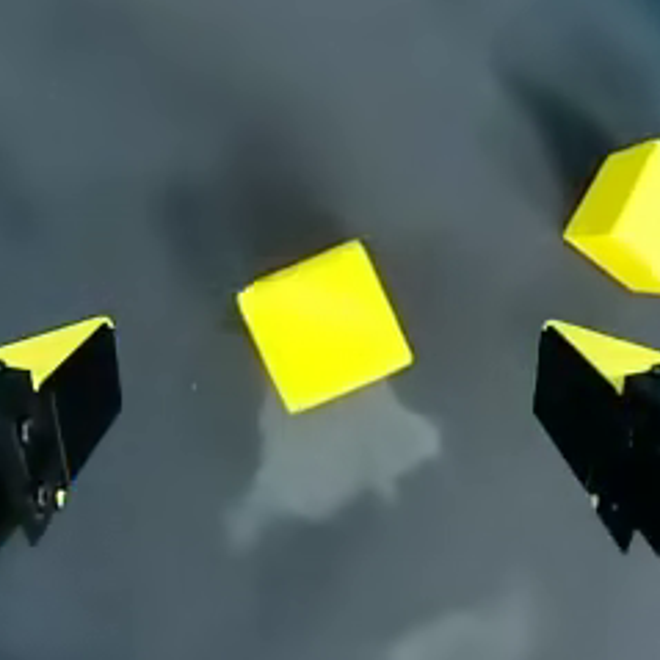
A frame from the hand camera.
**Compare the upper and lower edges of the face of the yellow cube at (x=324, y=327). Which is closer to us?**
the upper edge

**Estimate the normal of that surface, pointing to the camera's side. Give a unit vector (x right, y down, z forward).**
(0.07, 0.15, -0.99)

